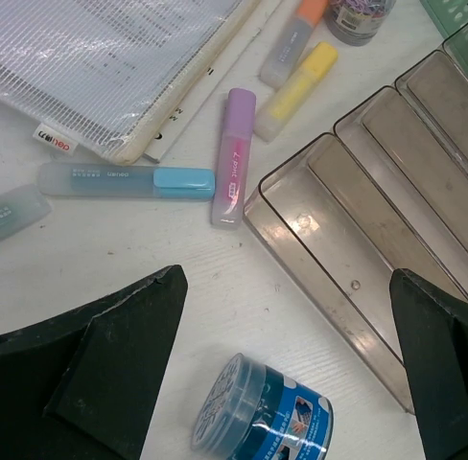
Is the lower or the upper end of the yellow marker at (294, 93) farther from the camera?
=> The upper end.
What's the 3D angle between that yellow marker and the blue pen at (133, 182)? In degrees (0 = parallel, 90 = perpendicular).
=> 55°.
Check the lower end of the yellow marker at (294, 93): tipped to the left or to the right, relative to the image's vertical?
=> To the left.
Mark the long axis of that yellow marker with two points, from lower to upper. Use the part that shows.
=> (259, 136) and (332, 46)
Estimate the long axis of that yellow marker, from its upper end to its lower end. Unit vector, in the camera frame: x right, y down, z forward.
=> [-0.59, 0.79, -0.18]
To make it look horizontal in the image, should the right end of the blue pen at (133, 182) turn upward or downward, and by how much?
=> Turn it 2° upward.
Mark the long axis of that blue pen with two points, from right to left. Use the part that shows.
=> (214, 185) and (37, 179)
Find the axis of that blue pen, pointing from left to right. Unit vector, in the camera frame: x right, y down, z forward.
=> [1.00, 0.02, 0.02]
